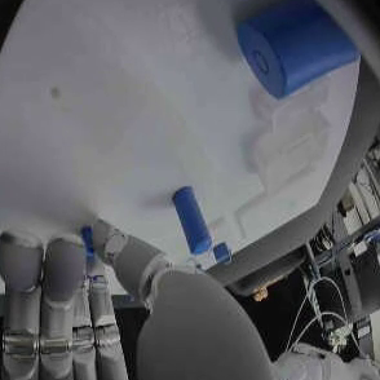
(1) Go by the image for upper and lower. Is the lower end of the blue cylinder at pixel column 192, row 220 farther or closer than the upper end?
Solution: closer
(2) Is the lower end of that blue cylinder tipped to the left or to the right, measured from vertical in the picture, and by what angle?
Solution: 20 deg to the right
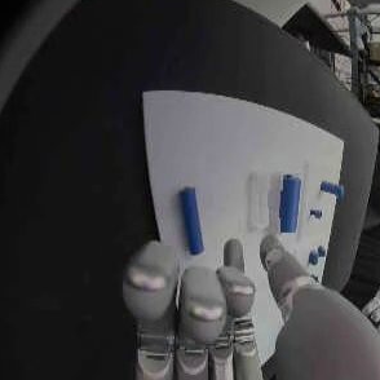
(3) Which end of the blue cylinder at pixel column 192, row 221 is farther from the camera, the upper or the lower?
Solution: the lower end
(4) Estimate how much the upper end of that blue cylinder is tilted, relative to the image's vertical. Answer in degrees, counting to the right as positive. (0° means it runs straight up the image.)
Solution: -9
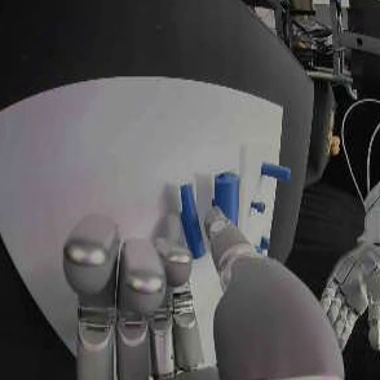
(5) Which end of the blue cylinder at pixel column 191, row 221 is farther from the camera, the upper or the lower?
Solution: the lower end
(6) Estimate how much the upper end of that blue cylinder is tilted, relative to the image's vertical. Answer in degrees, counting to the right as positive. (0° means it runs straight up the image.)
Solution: -10
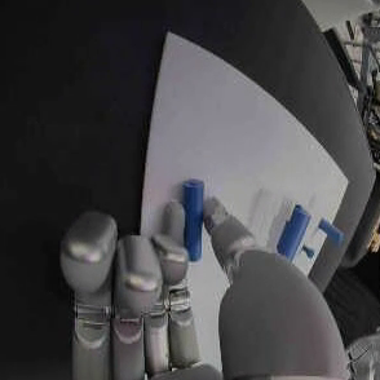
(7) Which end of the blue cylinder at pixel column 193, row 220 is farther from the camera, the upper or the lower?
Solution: the lower end
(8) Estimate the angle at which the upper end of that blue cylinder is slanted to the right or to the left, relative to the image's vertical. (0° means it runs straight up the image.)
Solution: 2 deg to the left
